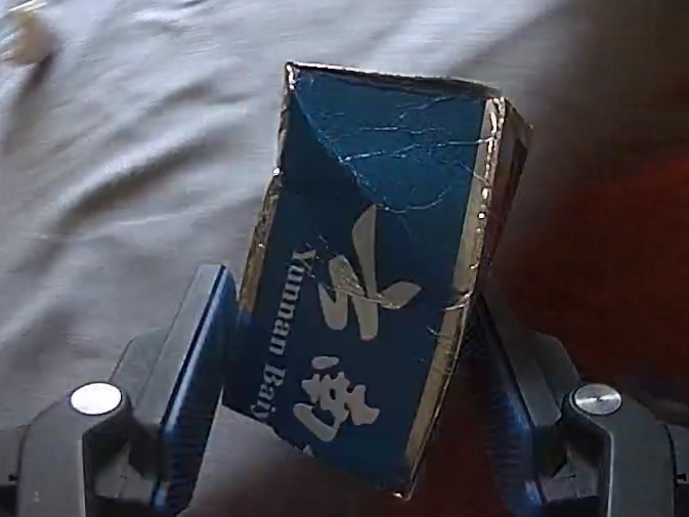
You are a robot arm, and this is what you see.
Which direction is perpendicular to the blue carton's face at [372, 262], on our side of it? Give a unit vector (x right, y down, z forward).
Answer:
[-0.43, 0.02, -0.90]
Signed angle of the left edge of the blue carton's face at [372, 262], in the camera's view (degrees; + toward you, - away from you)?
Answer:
-23
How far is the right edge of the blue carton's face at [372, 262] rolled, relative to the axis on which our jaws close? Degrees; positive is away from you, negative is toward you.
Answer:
-26
